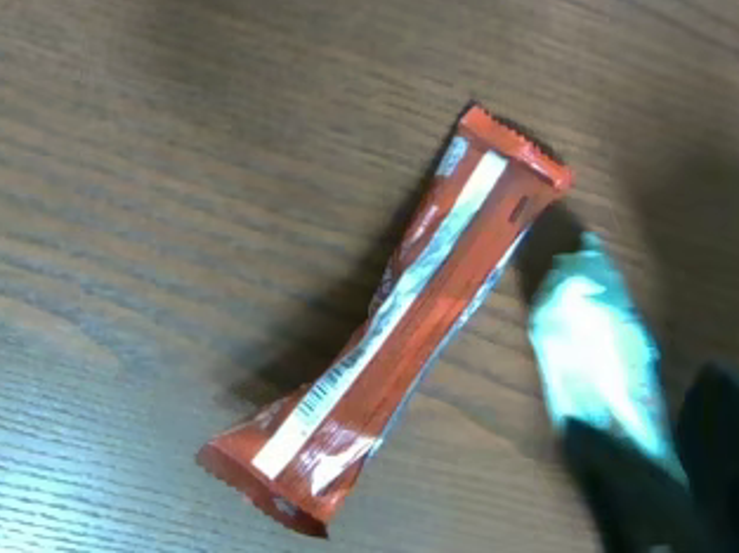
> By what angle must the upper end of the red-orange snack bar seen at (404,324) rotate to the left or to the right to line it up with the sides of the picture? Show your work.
Ends: upper (530,139); lower (267,523)
Result: Turn it to the left by 34°.
